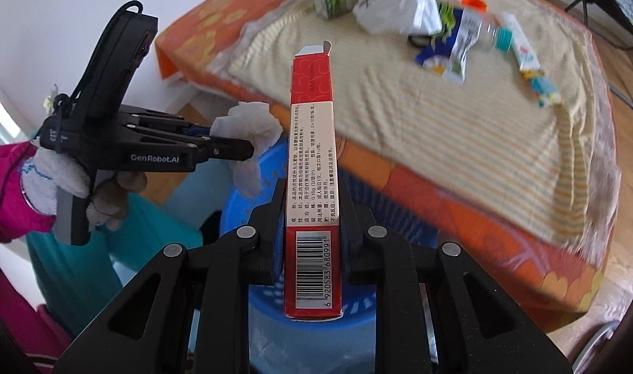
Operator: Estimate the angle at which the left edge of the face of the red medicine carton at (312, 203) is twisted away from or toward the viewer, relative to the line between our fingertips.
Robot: Away by 6°.
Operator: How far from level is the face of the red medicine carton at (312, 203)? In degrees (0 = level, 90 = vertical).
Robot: 9°.
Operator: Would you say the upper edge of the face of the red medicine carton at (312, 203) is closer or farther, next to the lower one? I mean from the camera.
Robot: Farther.
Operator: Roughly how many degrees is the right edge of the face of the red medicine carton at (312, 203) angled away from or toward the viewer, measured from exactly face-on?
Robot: Toward by 5°.
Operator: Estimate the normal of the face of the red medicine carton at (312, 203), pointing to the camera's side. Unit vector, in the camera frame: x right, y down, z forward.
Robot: x=-0.08, y=-0.33, z=-0.94
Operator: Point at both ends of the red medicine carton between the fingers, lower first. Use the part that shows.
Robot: (312, 321) and (311, 40)
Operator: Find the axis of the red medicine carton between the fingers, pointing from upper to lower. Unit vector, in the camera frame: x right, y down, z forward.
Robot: x=0.01, y=0.94, z=-0.34
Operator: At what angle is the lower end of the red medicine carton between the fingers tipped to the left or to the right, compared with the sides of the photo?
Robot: 0°.
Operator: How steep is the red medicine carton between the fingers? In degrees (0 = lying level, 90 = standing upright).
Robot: 2°.
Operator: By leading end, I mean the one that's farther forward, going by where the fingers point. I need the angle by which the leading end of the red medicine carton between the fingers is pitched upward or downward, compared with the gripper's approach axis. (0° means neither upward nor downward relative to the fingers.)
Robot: Up by 40°.
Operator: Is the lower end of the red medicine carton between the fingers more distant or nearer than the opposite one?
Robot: Nearer.
